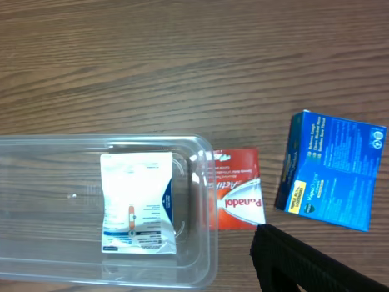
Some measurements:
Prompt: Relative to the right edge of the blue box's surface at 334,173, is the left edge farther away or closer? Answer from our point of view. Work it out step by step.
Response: Normal (right, down, forward): (0.08, -0.08, -0.99)
Result: Closer.

